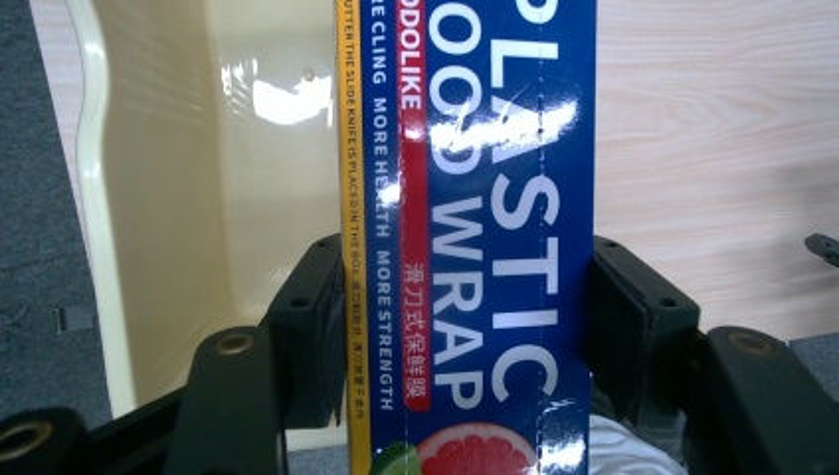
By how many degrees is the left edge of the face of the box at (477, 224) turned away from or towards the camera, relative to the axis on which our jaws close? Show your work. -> Normal (right, down, forward): [0.08, 0.07, -0.99]
Line between the fingertips: [1.00, 0.01, 0.00]
Result: 5 degrees towards.
